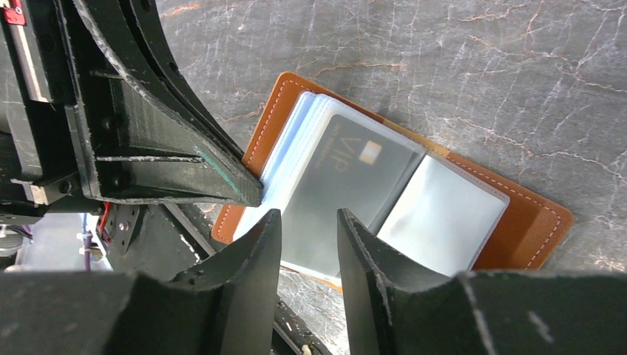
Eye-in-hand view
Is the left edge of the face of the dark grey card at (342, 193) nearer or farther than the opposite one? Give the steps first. Normal (right, down, forward): (0.10, 0.37, -0.92)
Result: nearer
